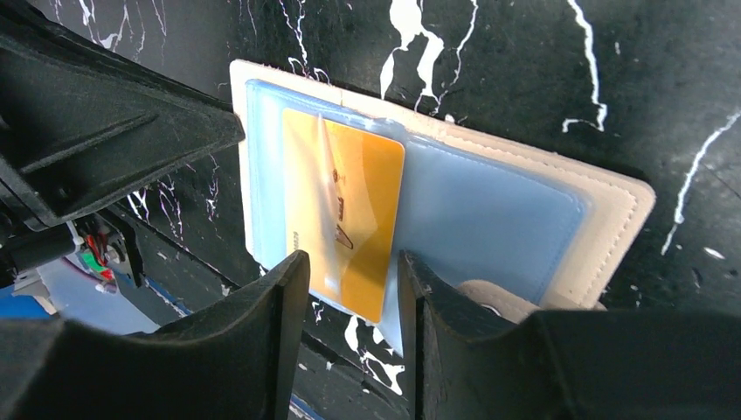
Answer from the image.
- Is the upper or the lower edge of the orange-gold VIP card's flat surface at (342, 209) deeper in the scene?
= The lower edge
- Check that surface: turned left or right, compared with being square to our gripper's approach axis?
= Left
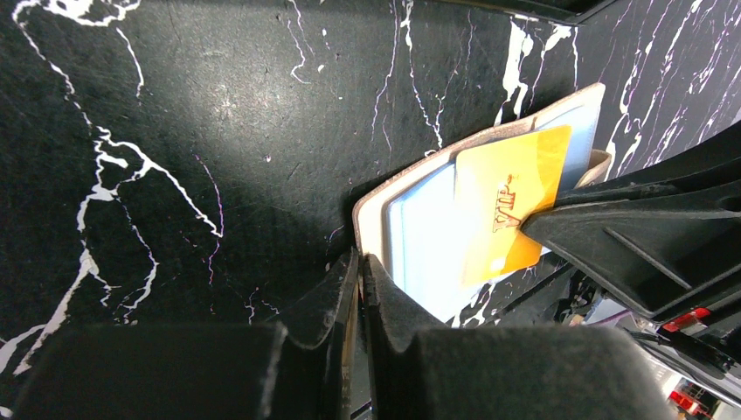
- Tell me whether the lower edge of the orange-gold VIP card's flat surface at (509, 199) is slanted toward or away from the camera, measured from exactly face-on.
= Away from the camera
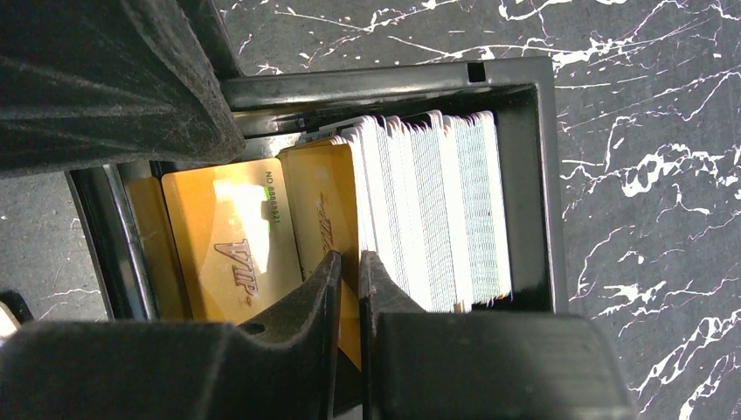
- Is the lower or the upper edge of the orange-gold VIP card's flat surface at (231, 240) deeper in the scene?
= The lower edge
